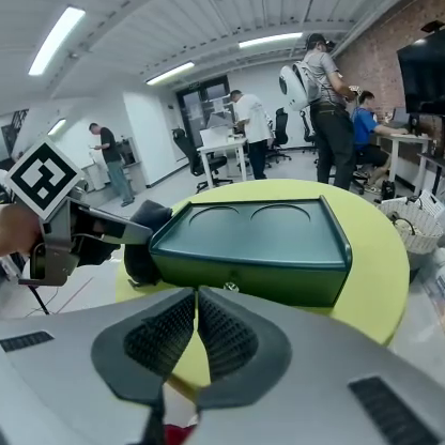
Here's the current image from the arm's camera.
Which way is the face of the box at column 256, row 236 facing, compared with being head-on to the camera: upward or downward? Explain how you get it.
Normal (right, down, forward): (-0.18, -0.83, -0.52)
Result: Up
